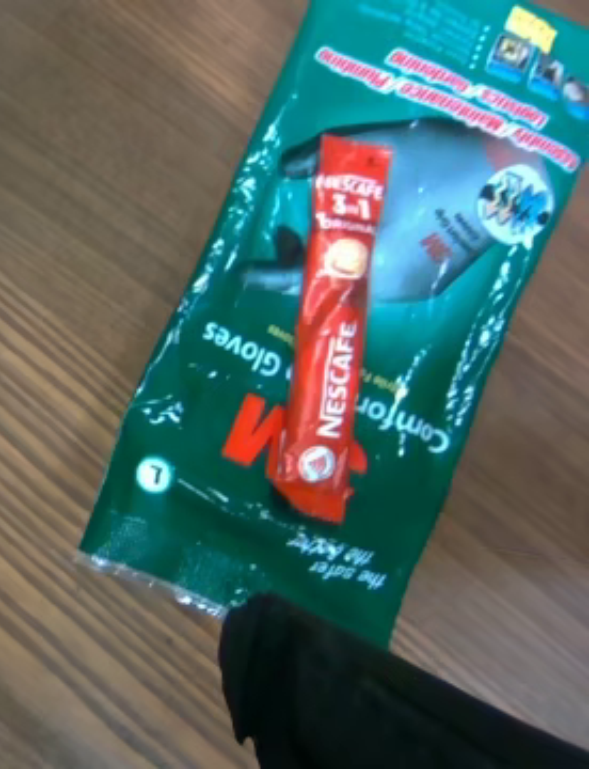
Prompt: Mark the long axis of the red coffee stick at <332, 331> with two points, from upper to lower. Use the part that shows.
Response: <355, 135> and <309, 517>

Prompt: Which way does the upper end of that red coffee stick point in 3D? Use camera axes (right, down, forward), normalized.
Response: (0.11, -0.99, 0.12)

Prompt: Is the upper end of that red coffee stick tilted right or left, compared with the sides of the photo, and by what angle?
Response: 7 degrees right

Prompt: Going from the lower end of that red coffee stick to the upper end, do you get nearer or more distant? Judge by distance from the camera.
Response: More distant

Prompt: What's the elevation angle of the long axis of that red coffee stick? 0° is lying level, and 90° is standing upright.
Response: 1 degree

